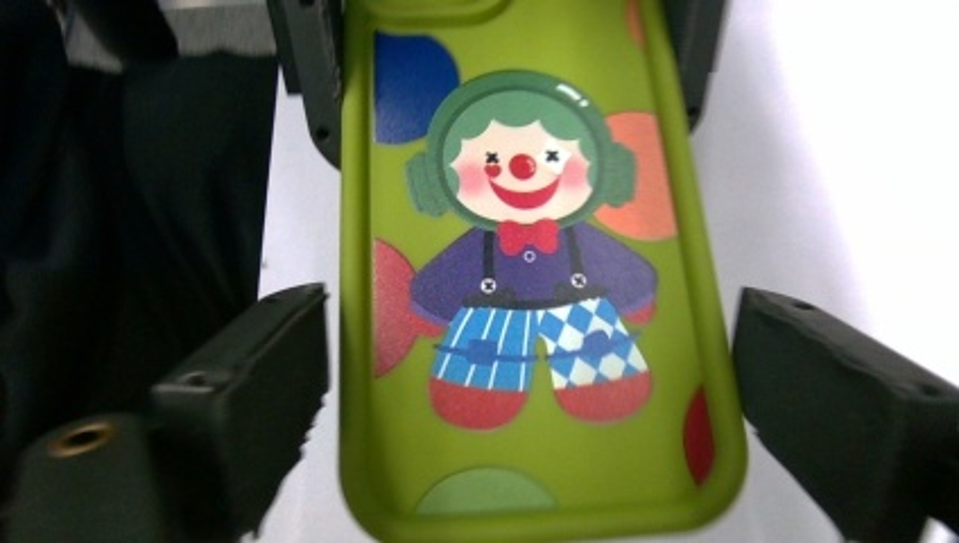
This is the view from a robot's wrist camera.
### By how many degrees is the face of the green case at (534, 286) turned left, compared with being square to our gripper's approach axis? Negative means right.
0

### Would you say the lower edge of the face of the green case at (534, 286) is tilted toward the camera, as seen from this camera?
Yes

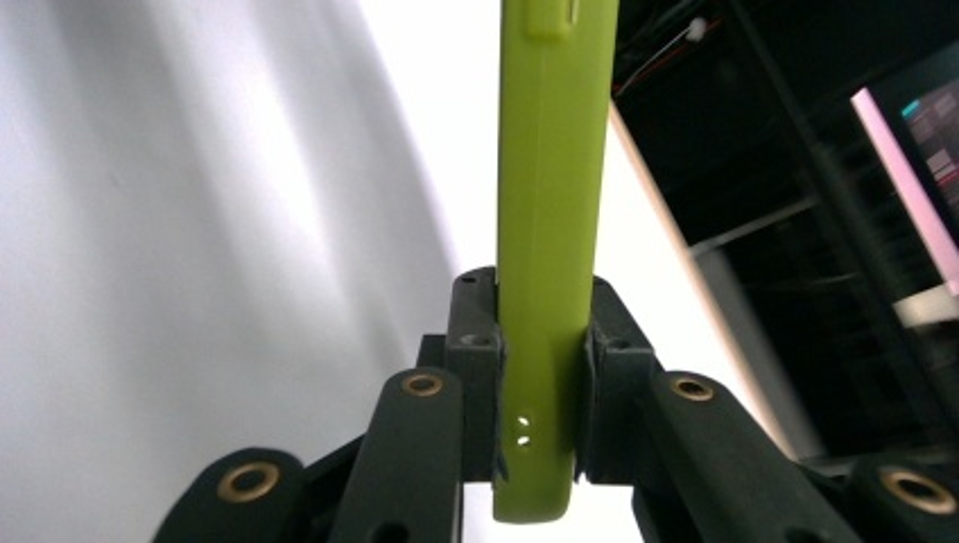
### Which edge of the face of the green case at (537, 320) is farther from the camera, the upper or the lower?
Lower

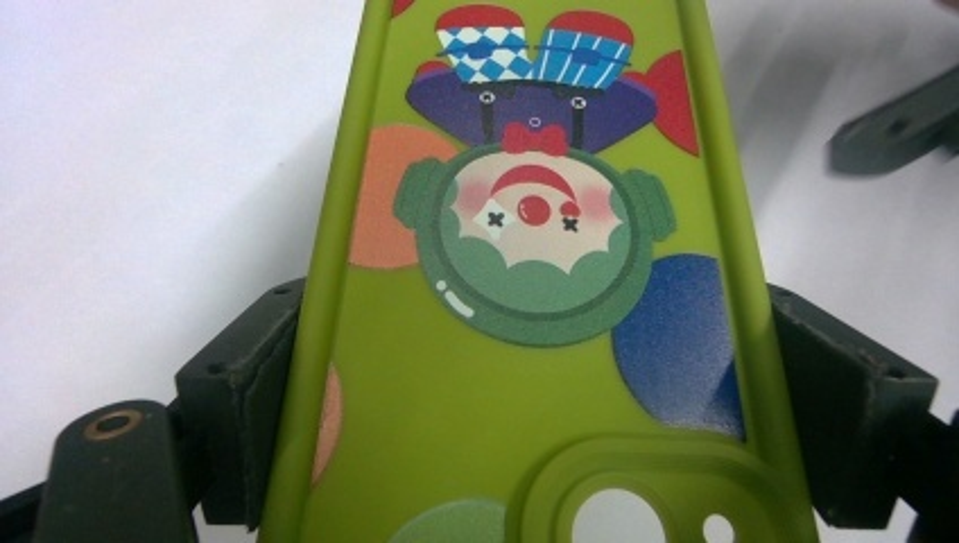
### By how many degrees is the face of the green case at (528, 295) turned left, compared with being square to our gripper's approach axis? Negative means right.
0

